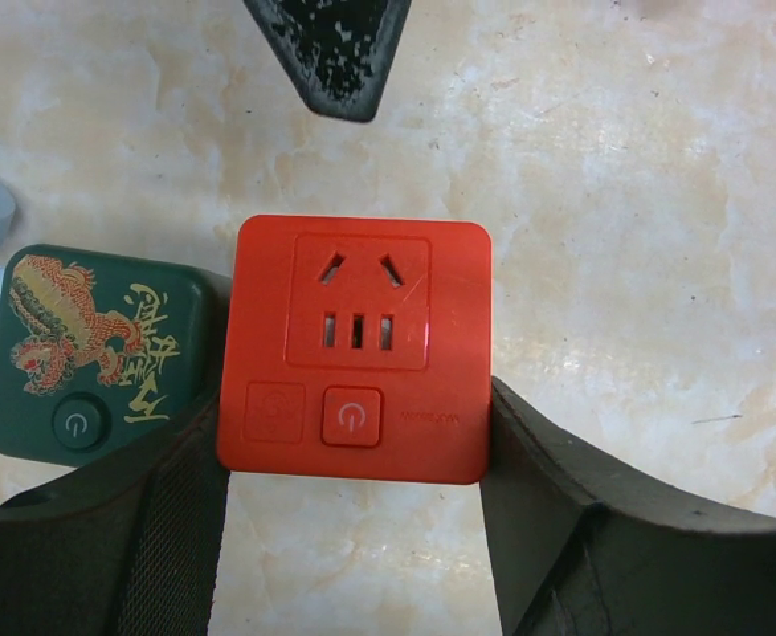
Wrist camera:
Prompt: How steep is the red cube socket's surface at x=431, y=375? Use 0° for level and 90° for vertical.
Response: 12 degrees

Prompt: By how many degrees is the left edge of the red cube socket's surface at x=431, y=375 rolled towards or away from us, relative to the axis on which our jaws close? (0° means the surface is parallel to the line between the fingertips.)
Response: 3 degrees away

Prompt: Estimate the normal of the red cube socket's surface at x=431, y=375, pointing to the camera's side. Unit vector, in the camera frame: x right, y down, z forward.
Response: [0.00, -0.23, -0.97]

